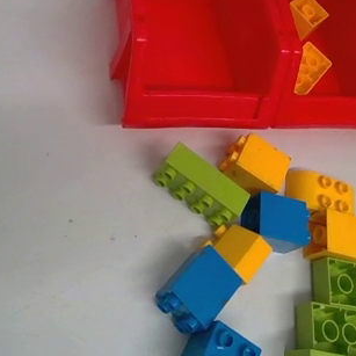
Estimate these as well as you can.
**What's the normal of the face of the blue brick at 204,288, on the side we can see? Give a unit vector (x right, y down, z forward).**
(0.30, -0.33, -0.89)

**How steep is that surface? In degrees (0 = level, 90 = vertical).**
2°

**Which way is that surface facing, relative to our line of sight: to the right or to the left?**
To the right

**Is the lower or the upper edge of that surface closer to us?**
The lower edge

